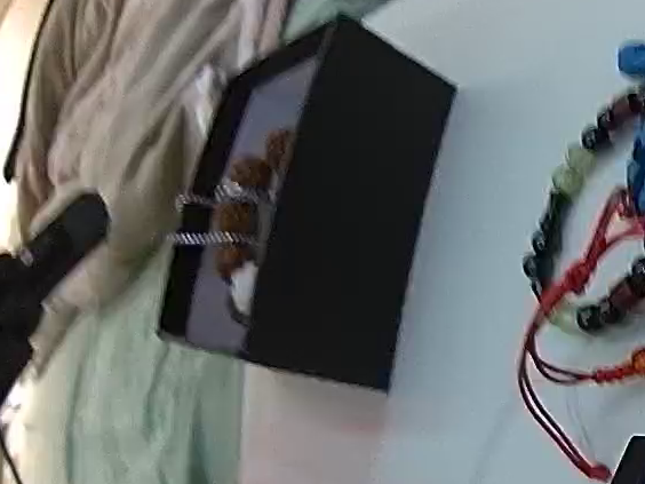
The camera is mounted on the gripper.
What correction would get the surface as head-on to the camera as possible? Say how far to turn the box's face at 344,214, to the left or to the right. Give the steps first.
Normal (right, down, forward): x=0.50, y=-0.05, z=-0.87
Result: Turn it left by 32°
